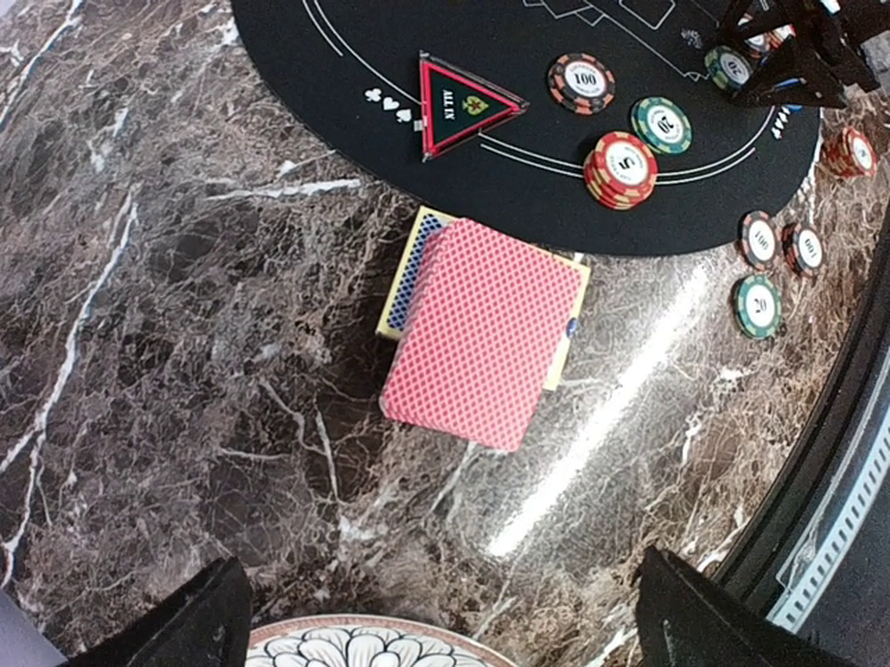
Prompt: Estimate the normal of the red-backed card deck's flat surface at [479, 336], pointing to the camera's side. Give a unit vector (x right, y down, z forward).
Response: [0.10, -0.06, -0.99]

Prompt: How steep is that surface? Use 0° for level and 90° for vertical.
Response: 0 degrees

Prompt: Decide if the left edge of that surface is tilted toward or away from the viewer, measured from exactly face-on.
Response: toward the viewer

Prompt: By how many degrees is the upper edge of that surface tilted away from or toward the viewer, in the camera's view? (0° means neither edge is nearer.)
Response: away from the viewer by 3 degrees

